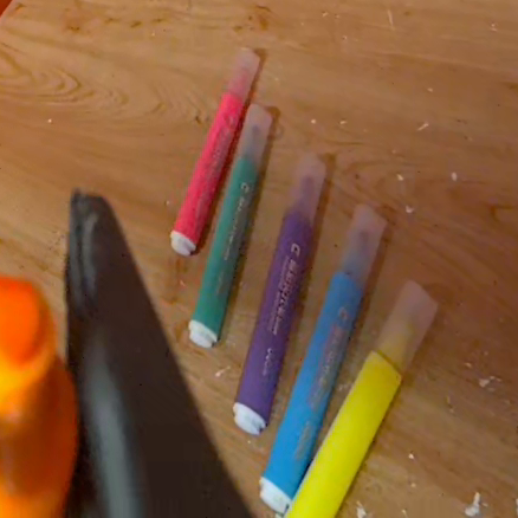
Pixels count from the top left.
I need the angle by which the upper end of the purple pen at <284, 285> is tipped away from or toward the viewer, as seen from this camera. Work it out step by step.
Ends: upper <317, 154>; lower <247, 432>
Axis, lower to upper (right, down, forward): (0.34, -0.86, 0.38)
Result: 22 degrees away from the viewer.
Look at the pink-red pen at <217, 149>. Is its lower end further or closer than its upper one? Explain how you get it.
Ends: lower <180, 255>; upper <252, 50>
Axis, upper to lower (right, down, forward): (-0.34, 0.85, -0.40)
Result: Closer.
